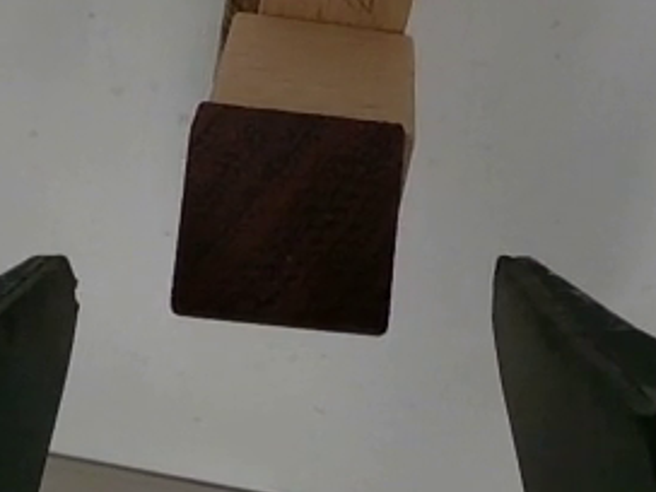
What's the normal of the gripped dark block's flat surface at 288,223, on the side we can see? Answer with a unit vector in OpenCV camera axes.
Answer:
x=0.04, y=0.26, z=-0.96
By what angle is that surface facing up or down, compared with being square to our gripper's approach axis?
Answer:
40° up.
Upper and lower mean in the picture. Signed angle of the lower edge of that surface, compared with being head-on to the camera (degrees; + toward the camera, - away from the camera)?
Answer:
-14
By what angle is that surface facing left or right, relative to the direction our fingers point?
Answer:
2° right.
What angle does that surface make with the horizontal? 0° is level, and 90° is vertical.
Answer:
28°.
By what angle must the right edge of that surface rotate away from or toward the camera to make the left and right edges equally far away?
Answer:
0°.
